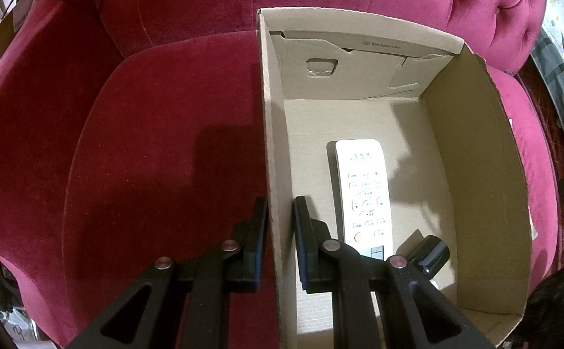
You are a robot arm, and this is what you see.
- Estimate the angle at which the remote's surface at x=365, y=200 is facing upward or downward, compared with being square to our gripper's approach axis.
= 33° up.
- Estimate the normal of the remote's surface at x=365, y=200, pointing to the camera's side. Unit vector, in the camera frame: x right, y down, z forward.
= x=0.03, y=-0.18, z=-0.98
